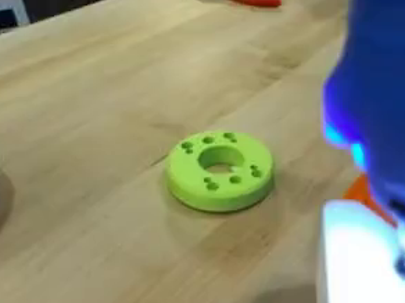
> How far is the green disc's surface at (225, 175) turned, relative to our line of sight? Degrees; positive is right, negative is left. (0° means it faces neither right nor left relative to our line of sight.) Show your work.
Normal (right, down, forward): (-0.04, -0.79, -0.62)
Result: -1
